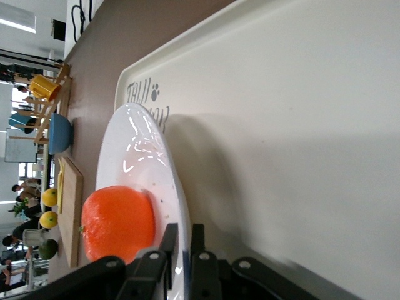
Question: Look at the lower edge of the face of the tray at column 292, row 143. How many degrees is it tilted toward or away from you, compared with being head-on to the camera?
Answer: 5 degrees toward

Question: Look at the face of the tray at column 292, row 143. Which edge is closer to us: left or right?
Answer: right

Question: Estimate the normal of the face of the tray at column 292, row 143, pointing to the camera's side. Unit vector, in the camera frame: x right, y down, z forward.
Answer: (-0.81, -0.06, -0.58)

